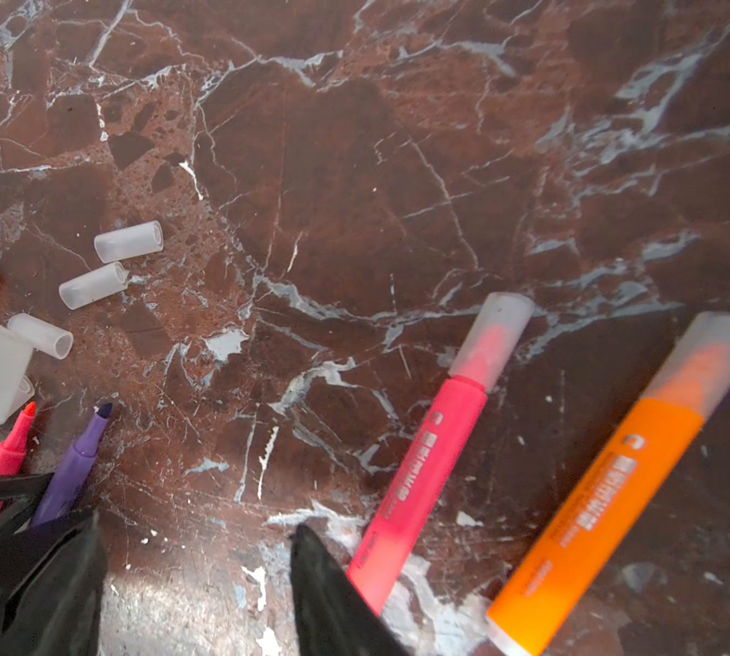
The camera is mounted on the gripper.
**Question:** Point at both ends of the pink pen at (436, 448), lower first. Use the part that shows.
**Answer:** (358, 598) and (517, 294)

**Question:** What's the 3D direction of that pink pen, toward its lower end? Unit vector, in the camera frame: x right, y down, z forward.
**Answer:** (-0.44, 0.87, -0.23)

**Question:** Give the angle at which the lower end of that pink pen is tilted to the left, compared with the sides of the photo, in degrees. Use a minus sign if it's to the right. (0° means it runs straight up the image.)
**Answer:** 28

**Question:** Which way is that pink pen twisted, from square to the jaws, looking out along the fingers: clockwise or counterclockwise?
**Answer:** CW

